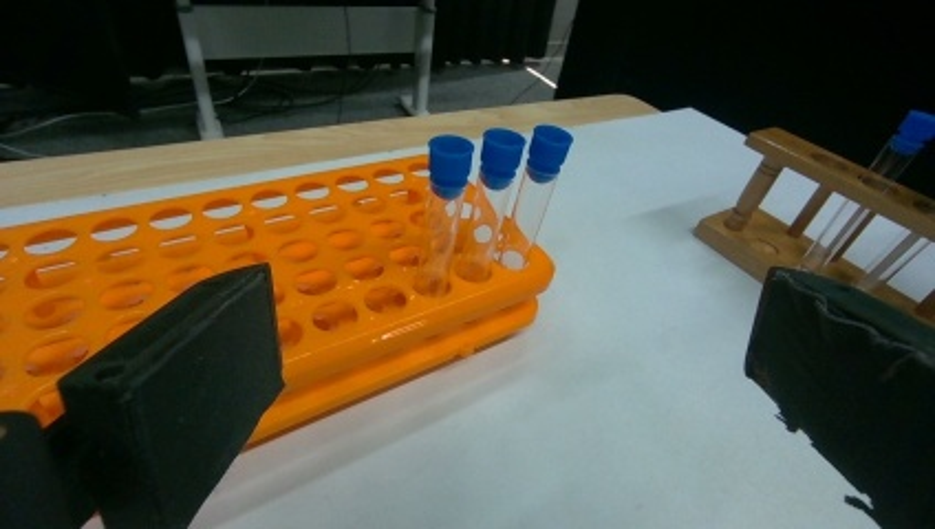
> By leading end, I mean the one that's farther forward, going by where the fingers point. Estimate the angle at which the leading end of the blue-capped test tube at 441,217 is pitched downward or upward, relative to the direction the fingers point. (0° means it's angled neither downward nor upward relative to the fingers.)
62° downward.
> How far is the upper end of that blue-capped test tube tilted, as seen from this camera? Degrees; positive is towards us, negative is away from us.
41
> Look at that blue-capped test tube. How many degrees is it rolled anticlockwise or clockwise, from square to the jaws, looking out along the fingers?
9° clockwise.
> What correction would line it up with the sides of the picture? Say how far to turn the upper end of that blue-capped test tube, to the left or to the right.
Turn it 8° to the left.
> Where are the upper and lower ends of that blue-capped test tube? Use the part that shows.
453,135 and 430,296
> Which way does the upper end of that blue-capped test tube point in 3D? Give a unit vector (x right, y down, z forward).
(0.14, -0.70, -0.70)
